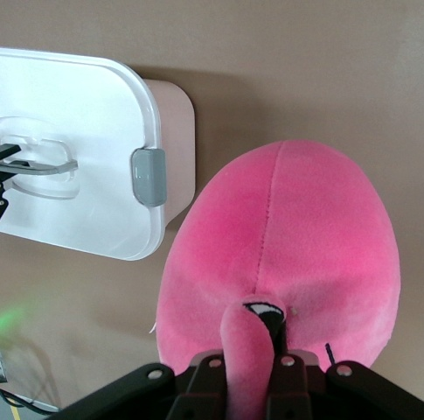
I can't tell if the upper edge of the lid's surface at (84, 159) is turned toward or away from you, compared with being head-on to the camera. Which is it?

toward

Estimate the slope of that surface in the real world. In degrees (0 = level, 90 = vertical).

3°

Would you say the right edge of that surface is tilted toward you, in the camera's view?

yes

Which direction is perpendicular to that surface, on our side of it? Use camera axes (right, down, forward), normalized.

[-0.40, 0.34, -0.85]

